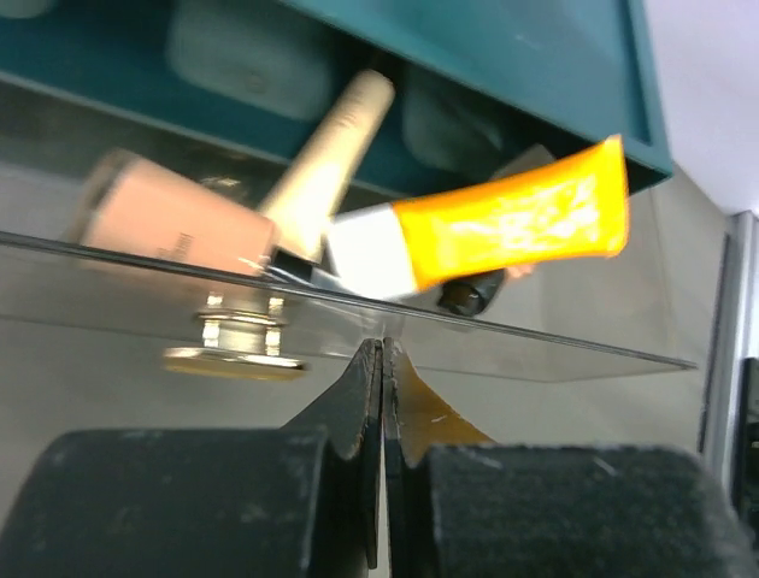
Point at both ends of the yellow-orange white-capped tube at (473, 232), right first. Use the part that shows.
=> (633, 193) and (332, 266)
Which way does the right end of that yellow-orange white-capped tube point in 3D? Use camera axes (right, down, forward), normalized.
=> (0.97, -0.23, -0.04)
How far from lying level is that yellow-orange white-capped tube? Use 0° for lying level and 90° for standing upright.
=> 34 deg
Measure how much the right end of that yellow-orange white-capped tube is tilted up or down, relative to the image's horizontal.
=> up by 14 deg
